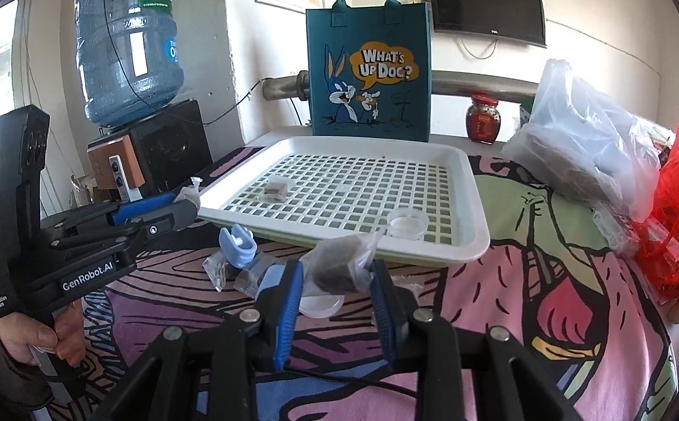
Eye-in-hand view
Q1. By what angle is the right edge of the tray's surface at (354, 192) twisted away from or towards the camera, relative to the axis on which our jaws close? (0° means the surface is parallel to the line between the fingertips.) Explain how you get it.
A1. Normal (right, down, forward): [-0.06, -0.84, -0.55]
Line between the fingertips: [1.00, 0.00, 0.01]
Result: 4 degrees towards

